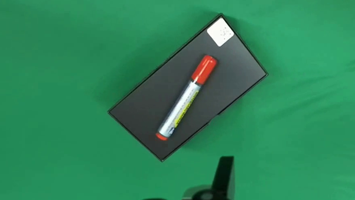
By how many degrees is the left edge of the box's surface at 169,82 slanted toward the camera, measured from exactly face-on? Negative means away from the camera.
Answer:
-10
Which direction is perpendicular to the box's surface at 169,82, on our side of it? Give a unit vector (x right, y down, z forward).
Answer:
[-0.14, 0.21, -0.97]
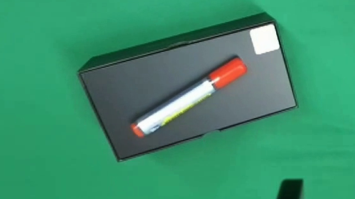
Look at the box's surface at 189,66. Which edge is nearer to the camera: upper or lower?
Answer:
upper
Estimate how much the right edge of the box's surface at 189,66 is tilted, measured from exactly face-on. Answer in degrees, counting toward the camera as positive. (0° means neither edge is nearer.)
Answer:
2
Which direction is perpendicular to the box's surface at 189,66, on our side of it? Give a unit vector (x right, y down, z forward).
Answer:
[-0.06, 0.22, -0.97]
